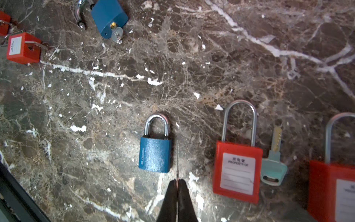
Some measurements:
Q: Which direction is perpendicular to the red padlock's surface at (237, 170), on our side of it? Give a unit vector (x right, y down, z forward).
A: x=-0.24, y=-0.09, z=-0.97
